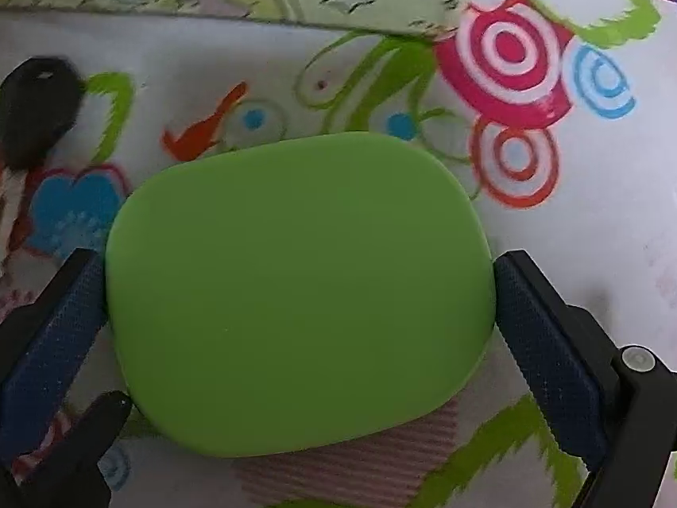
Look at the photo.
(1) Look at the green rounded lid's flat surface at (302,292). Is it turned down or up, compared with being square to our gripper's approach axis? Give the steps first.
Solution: Normal (right, down, forward): [0.06, -0.11, -0.99]
Fingers: [-0.07, -0.51, 0.86]
Result: Up.
